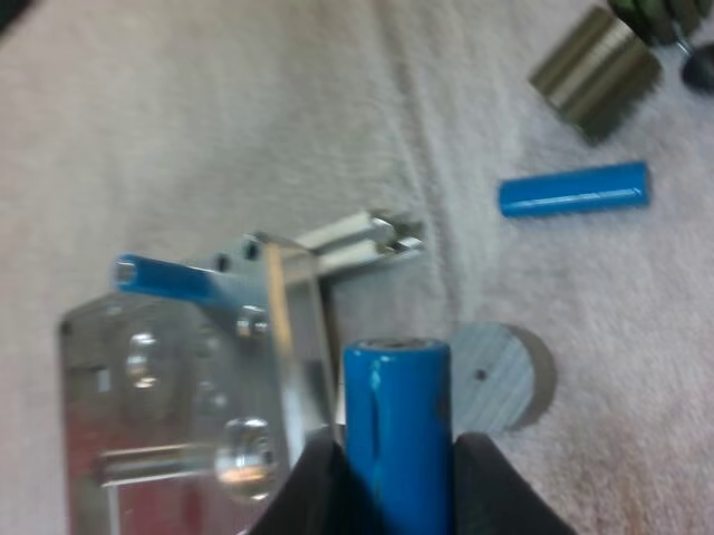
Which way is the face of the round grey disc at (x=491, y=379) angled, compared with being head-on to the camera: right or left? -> left
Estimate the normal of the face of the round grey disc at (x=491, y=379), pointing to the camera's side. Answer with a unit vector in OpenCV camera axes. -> (-0.57, -0.11, -0.81)
